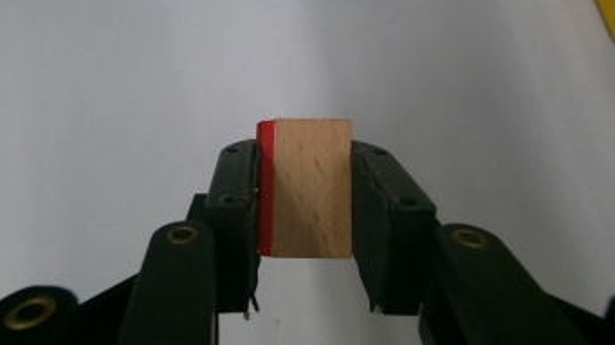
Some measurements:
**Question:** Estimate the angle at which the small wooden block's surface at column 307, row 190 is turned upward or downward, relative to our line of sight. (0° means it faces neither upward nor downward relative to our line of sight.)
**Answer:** Up by 3°

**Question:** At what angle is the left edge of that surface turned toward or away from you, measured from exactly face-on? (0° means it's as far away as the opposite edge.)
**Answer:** Toward by 5°

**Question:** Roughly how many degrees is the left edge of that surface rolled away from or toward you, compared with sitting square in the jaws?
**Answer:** Away by 2°

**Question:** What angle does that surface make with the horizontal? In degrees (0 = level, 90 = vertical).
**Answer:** 4°

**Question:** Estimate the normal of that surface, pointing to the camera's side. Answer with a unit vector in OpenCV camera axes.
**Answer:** [0.08, -0.10, -0.99]

